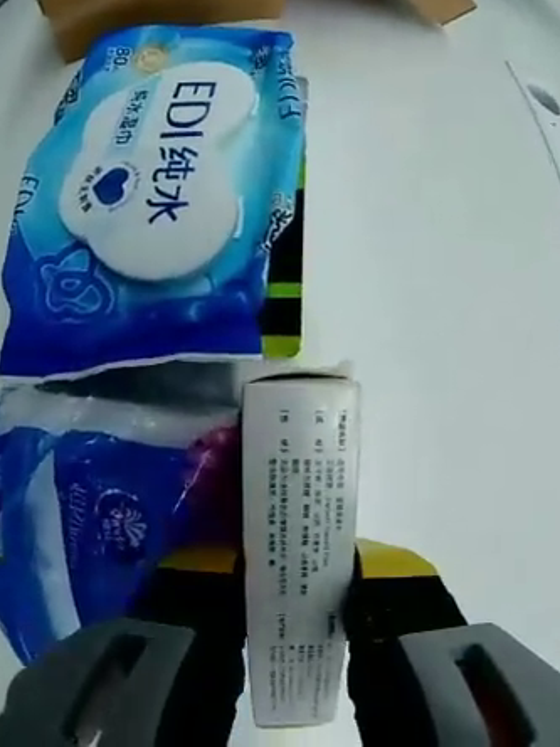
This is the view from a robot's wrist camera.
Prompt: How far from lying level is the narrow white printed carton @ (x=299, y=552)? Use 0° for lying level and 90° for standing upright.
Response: 9°

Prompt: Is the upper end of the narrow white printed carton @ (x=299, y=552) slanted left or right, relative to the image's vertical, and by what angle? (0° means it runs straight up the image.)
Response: right by 2°

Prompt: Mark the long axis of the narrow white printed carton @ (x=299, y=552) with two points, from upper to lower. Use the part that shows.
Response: (x=305, y=369) and (x=292, y=729)

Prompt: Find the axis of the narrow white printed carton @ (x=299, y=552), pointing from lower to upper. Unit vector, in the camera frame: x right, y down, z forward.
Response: [0.04, -0.98, 0.21]

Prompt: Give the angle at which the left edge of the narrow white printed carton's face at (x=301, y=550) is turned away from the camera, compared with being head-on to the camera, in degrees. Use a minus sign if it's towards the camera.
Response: -7

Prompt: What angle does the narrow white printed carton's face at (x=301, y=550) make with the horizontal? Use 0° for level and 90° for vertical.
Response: 10°

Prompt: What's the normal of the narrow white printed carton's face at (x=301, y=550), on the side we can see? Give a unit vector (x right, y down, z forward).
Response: [0.06, -0.22, -0.97]

